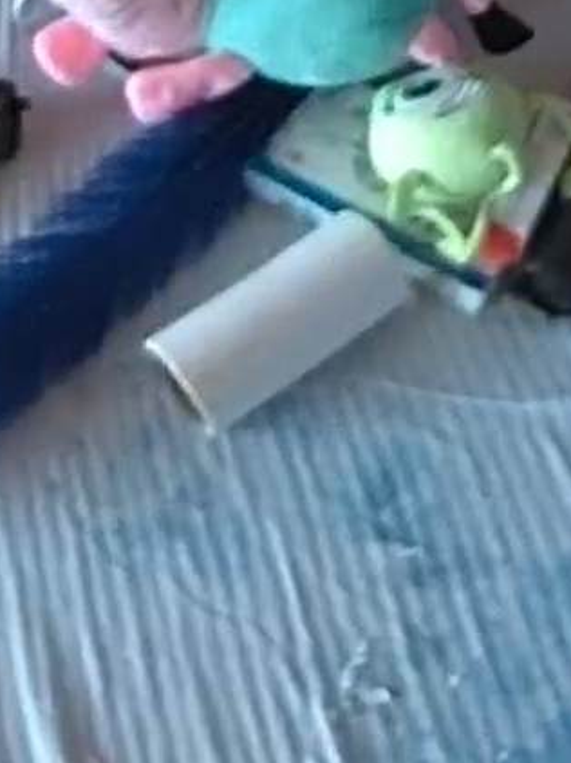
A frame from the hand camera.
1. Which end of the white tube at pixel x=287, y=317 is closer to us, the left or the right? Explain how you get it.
Ends: right x=394, y=238; left x=177, y=393
Axis, left to right (right, down, forward): x=0.78, y=-0.59, z=0.22
Result: the left end
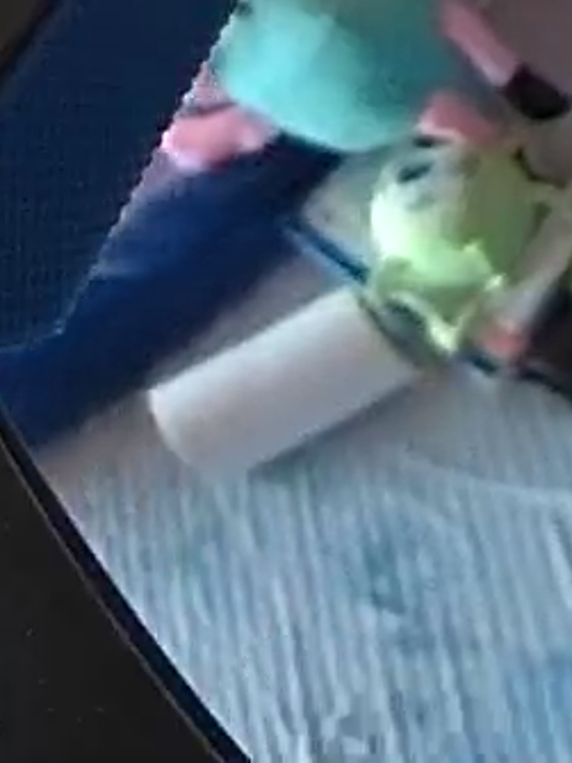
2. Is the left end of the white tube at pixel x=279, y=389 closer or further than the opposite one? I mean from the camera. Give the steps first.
Ends: left x=169, y=448; right x=388, y=327
Axis, right to left (right, down, forward): x=-0.83, y=0.53, z=0.16
Result: further
